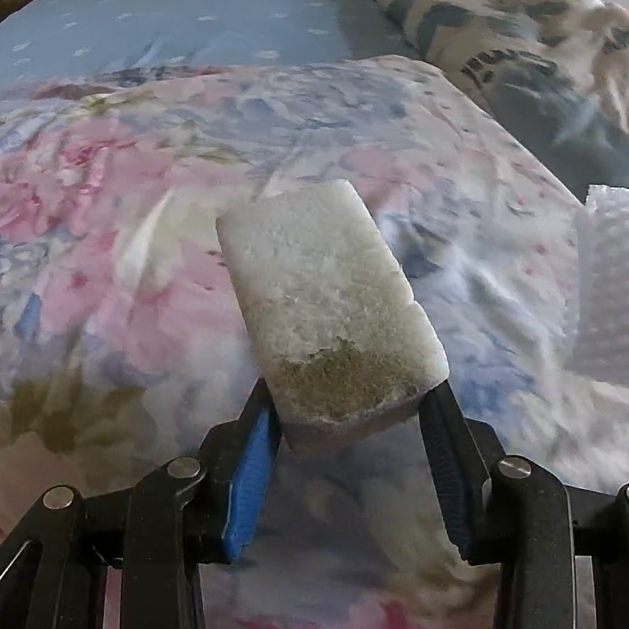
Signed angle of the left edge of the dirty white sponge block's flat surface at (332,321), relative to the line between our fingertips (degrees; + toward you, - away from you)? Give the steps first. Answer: Normal (right, down, forward): (-0.06, -0.44, -0.89)
Line between the fingertips: (1.00, 0.01, -0.06)
Result: -1
